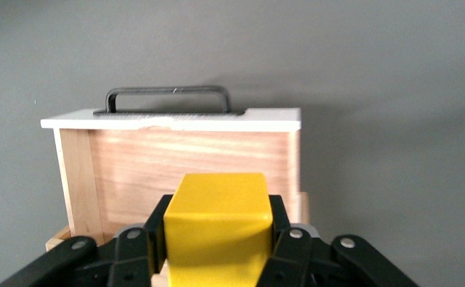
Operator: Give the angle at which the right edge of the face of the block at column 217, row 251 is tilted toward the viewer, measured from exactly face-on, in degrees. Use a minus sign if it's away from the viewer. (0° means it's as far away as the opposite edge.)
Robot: 6
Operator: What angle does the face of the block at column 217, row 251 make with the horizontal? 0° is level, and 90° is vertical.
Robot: 9 degrees
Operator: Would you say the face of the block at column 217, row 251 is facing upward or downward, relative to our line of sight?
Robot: down
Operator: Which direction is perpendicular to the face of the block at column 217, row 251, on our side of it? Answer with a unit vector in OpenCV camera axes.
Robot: [-0.04, 0.27, -0.96]
